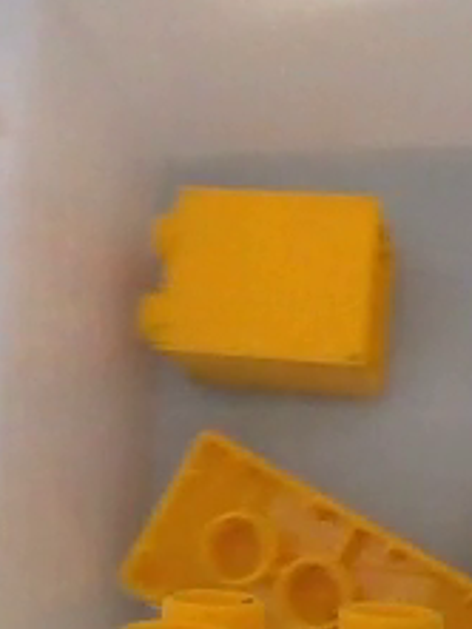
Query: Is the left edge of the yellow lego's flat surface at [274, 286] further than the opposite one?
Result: Yes.
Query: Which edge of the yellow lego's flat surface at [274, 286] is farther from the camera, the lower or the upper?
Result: Upper.
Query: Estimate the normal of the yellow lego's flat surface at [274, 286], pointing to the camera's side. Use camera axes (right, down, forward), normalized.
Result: x=-0.22, y=-0.24, z=-0.95
